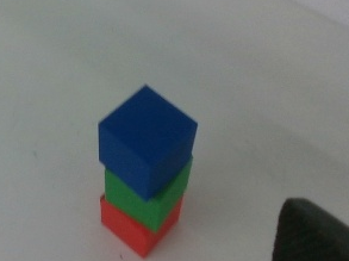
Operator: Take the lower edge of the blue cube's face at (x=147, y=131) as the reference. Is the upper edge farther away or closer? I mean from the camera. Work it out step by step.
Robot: Normal (right, down, forward): x=0.10, y=-0.52, z=-0.85
Result: farther away
